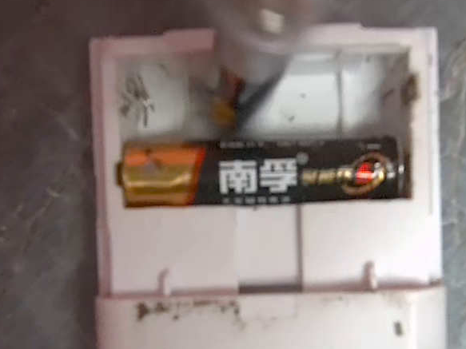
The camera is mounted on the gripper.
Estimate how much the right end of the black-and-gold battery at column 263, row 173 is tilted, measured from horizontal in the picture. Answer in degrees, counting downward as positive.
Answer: -2
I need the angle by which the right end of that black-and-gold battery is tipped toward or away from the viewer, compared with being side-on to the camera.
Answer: Toward by 2 degrees
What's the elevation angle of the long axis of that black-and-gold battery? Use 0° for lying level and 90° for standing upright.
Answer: 0 degrees
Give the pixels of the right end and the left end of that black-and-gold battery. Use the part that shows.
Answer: column 408, row 169 and column 117, row 177
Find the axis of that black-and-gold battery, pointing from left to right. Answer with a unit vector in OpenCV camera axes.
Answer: (1.00, -0.03, -0.09)
